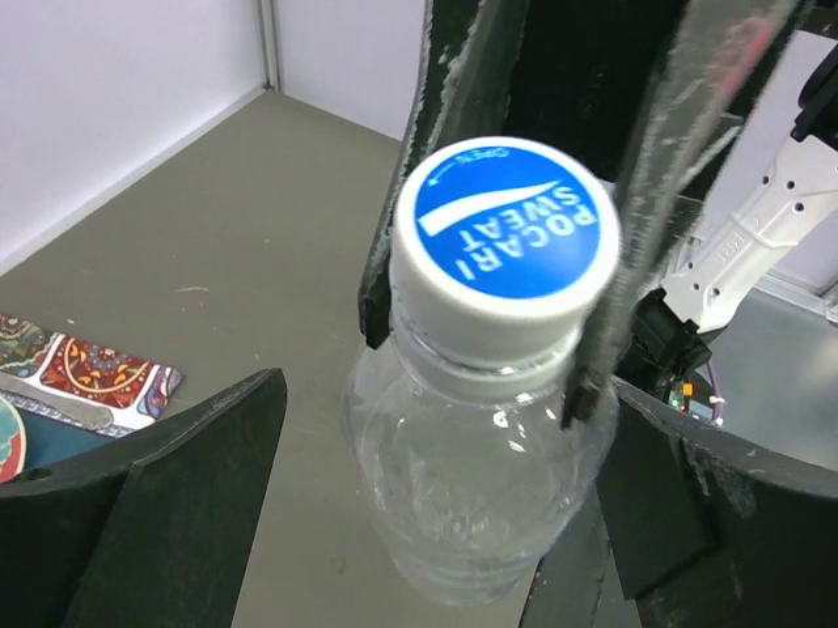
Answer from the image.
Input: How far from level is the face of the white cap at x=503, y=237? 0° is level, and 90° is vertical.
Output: 15 deg.
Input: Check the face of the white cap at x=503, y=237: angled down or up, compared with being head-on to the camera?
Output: Up.
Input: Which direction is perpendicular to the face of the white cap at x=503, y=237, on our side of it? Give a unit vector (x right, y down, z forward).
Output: x=0.03, y=-0.41, z=-0.91
